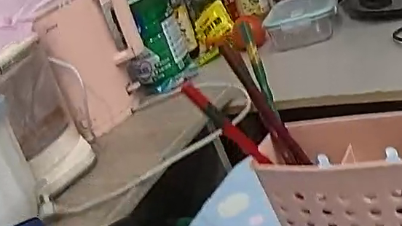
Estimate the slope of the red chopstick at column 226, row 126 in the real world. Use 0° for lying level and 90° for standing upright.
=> 68°
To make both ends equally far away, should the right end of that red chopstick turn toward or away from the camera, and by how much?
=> Turn it 24° toward the camera
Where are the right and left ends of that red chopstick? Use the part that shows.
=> column 270, row 167 and column 183, row 83
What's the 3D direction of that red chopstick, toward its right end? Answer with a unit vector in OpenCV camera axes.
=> x=0.70, y=0.63, z=0.34
